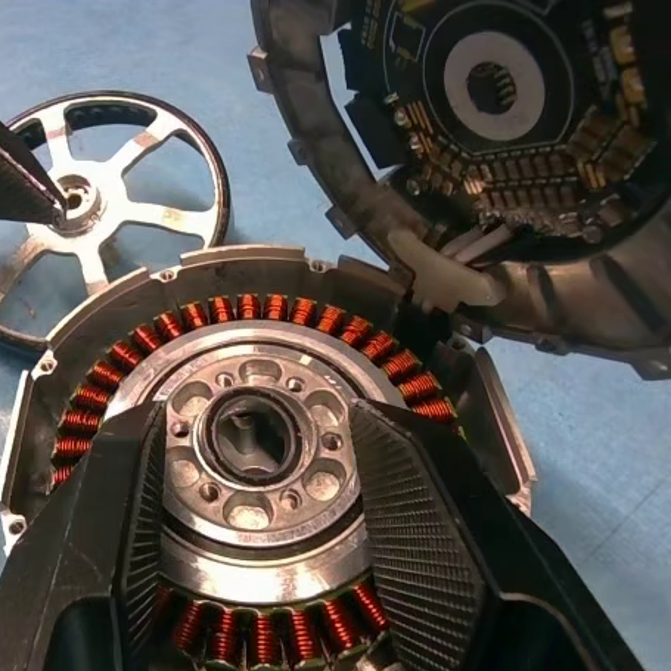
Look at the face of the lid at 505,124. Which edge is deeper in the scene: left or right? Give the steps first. Normal (right, down, forward): (-0.71, 0.60, -0.37)
Result: the left edge
